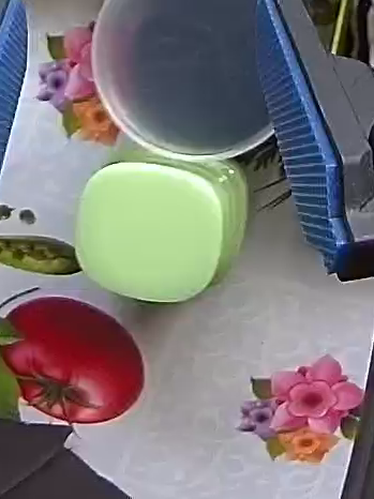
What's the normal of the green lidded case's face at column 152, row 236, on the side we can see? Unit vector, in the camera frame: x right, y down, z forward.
[-0.20, 0.22, -0.96]
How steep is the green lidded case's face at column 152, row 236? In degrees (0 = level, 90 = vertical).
2 degrees
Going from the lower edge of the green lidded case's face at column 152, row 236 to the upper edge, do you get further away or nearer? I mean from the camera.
nearer
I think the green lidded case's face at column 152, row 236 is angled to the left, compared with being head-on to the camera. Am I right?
yes
